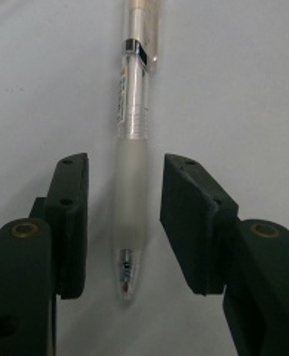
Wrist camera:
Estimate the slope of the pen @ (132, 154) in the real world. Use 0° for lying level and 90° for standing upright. 1°.
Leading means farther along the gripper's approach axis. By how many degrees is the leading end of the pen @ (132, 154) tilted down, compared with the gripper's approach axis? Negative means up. -59
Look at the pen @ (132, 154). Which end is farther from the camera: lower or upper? The upper end.
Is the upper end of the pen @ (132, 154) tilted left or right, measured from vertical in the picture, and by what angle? Right by 3°.
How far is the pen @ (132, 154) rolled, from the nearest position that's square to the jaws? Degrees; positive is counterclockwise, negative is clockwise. -5
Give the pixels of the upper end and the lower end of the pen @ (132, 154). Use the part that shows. (140, 0) and (124, 299)
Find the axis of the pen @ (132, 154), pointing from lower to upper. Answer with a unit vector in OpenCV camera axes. (0.04, -0.97, 0.25)
